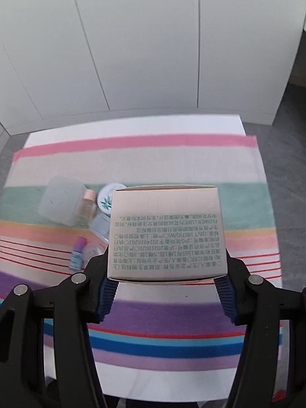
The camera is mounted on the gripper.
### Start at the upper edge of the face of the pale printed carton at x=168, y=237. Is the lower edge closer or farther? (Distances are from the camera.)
Closer

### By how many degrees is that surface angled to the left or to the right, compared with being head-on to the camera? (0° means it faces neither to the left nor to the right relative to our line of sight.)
0°

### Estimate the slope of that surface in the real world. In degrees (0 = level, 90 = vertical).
4°

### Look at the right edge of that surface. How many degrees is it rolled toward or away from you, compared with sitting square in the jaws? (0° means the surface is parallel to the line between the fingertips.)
2° toward

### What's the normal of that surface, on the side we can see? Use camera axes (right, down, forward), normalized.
x=-0.08, y=-0.37, z=-0.93

